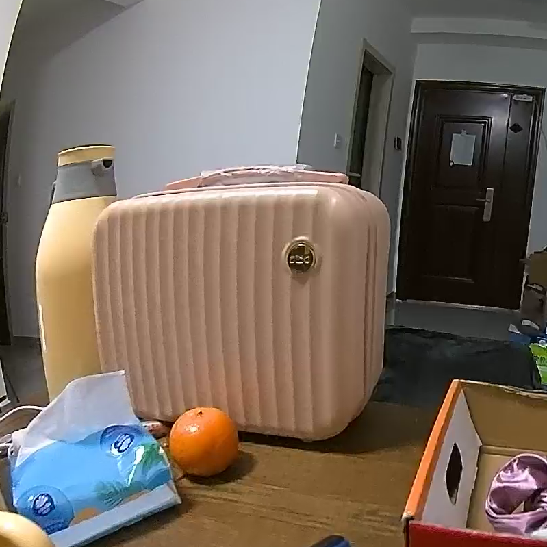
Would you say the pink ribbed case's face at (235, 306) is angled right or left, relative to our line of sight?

left

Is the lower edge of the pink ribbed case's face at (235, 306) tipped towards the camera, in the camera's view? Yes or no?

no

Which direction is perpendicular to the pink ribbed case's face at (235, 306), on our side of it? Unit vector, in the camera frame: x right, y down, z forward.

x=-0.42, y=0.13, z=-0.90

